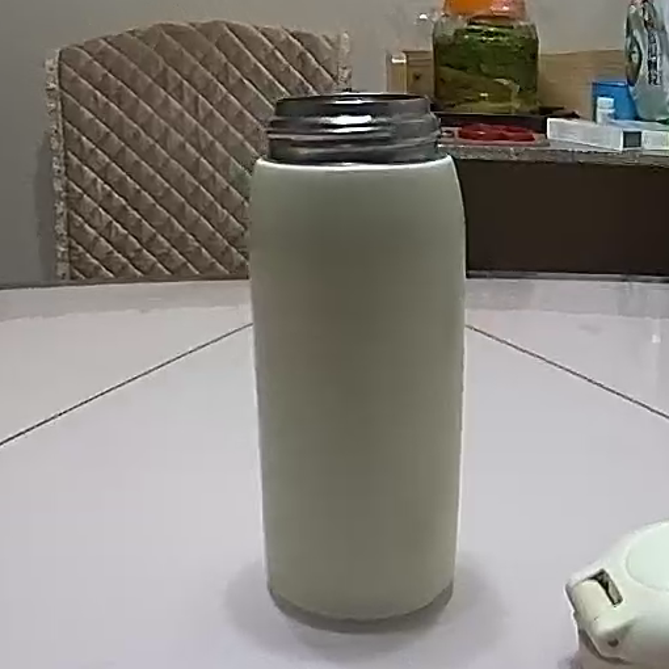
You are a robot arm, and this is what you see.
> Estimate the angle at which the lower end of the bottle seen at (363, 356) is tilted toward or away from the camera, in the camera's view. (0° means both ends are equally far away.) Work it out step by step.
Ends: lower (365, 620); upper (353, 94)
Axis, upper to lower (right, down, forward): (0.03, 0.96, 0.28)
Result: 19° away.
